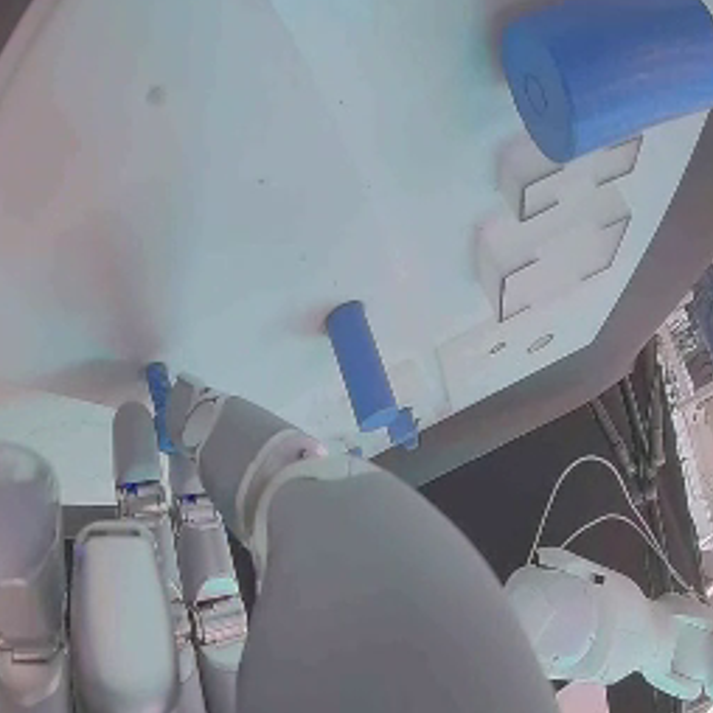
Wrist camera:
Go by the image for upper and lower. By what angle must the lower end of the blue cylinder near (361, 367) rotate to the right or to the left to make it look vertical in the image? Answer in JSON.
{"turn": "left", "degrees": 17}
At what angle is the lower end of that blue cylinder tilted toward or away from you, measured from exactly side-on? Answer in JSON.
{"direction": "toward", "degrees": 29}
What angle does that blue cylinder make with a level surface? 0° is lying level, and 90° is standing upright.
86°.
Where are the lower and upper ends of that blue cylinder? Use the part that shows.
(380, 428) and (341, 305)
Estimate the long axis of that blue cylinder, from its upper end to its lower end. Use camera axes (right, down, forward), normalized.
(0.31, 0.81, -0.49)
